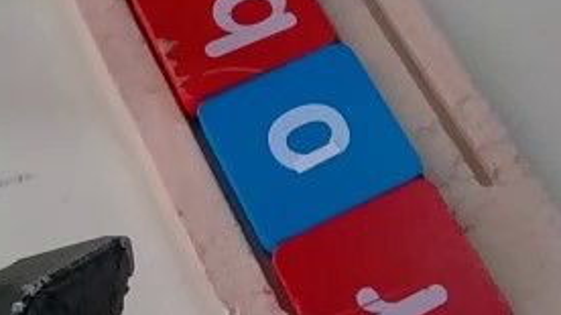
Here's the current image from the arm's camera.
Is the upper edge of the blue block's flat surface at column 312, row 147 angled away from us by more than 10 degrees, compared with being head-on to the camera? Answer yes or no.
yes
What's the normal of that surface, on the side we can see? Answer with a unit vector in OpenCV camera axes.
[-0.02, -0.46, -0.89]
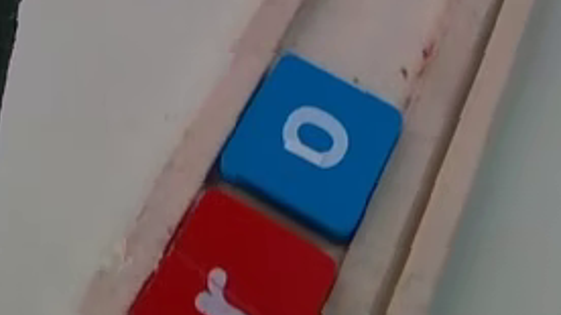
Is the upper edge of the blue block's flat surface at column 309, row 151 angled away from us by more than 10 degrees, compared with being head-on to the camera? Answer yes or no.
yes
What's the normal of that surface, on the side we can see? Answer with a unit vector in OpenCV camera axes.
[0.11, -0.31, -0.94]
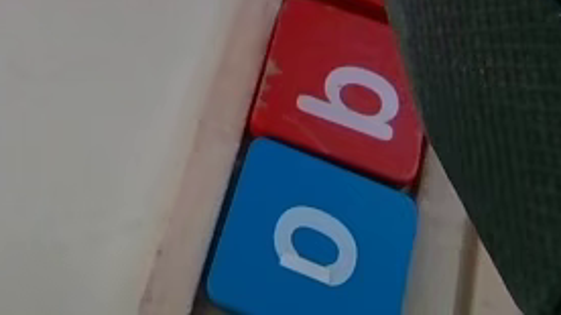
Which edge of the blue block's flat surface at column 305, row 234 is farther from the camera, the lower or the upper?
the upper edge
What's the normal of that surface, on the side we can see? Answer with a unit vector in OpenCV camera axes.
[0.14, -0.29, -0.95]
